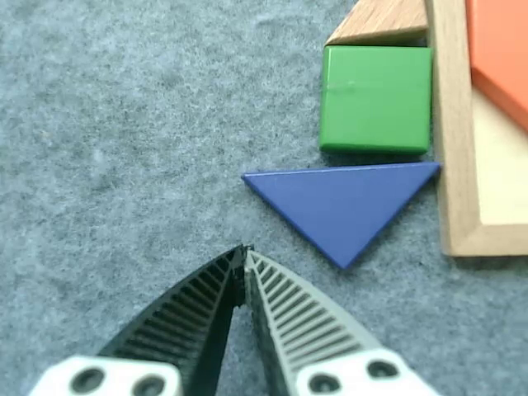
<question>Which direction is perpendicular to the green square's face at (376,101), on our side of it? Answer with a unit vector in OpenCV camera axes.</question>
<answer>x=-0.08, y=-0.05, z=-1.00</answer>
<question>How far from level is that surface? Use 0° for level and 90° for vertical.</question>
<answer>0°.</answer>
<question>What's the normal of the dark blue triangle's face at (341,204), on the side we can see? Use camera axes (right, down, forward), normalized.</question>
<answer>x=-0.09, y=-0.06, z=-0.99</answer>
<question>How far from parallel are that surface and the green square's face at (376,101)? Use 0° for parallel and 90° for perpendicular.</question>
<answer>1°.</answer>
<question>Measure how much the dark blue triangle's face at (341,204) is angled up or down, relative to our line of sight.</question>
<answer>3° up.</answer>
